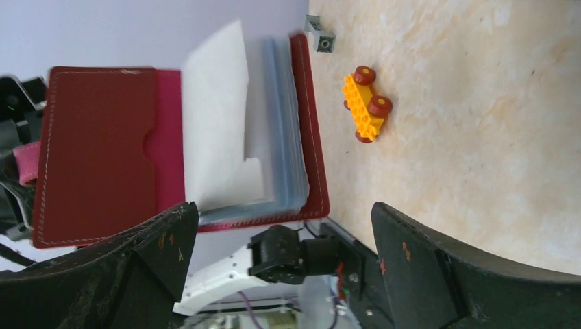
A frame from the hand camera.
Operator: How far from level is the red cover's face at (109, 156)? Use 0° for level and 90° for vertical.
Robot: 89°
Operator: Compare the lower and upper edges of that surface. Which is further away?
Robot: upper
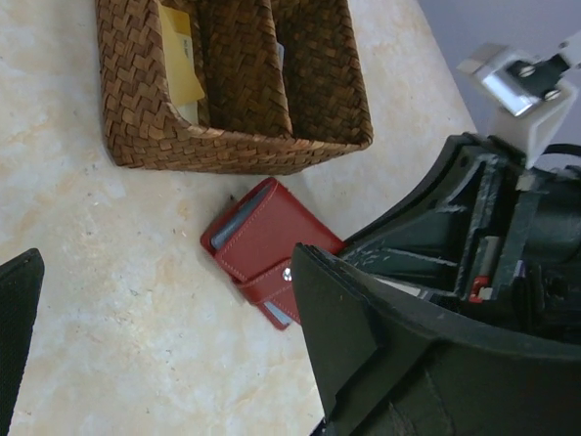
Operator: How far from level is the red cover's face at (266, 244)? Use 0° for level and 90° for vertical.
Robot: 31°
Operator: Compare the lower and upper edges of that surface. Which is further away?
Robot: lower
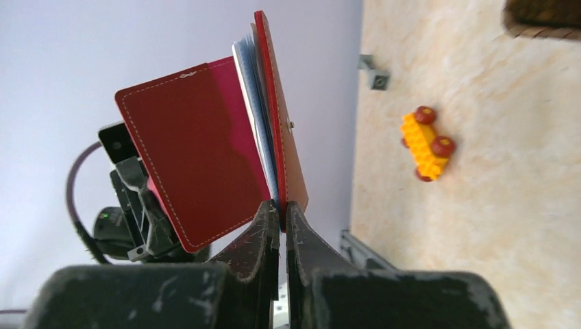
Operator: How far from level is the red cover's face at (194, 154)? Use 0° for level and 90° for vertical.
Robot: 80°
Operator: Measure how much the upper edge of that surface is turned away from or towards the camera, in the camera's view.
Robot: 6° towards
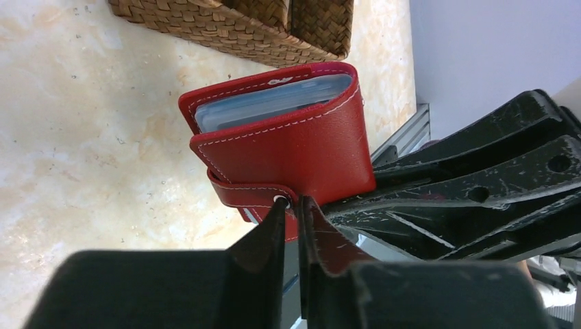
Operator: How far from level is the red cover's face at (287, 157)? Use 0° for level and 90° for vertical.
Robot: 55°
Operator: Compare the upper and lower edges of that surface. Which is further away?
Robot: lower
